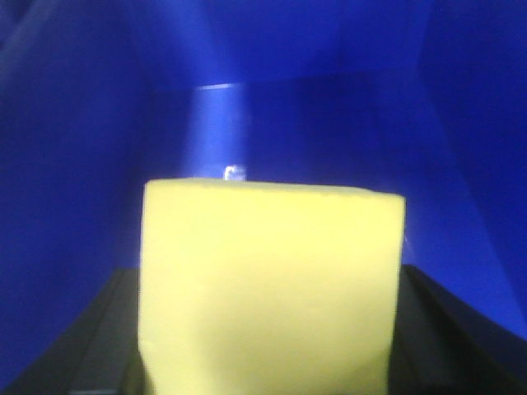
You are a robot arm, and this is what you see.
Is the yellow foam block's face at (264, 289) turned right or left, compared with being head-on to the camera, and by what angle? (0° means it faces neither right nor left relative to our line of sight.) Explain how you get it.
Normal (right, down, forward): [-0.03, 0.02, -1.00]
Result: 1 degree left

